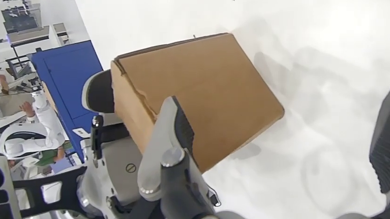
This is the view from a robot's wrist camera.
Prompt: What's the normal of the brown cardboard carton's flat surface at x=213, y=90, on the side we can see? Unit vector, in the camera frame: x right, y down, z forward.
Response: x=0.25, y=-0.33, z=-0.91

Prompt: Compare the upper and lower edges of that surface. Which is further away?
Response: Upper

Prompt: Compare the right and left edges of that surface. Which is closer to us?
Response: Left

